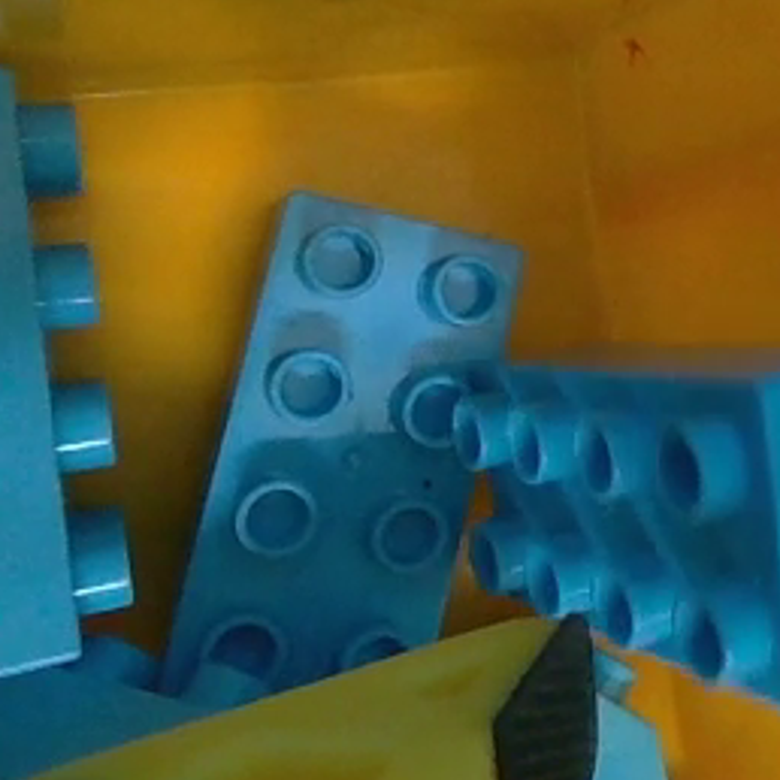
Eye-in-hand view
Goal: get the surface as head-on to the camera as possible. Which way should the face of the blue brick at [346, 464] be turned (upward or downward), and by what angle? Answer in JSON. {"turn": "up", "degrees": 6}
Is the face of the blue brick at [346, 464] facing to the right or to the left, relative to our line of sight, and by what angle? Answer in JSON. {"direction": "right", "degrees": 9}
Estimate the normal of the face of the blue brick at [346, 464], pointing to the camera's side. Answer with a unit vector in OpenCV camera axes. (0.19, 0.05, -0.98)
